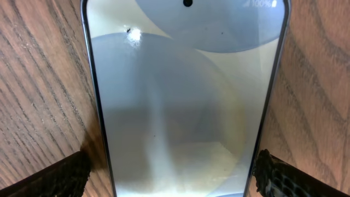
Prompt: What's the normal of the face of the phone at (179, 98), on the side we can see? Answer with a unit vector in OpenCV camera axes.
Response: x=0.02, y=0.35, z=-0.94

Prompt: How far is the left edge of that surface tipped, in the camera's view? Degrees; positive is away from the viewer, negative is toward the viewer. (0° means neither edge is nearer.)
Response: -3

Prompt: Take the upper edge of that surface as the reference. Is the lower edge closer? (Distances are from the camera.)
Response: Nope

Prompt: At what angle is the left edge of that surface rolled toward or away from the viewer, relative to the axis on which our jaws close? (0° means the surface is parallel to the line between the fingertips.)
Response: 1 deg toward

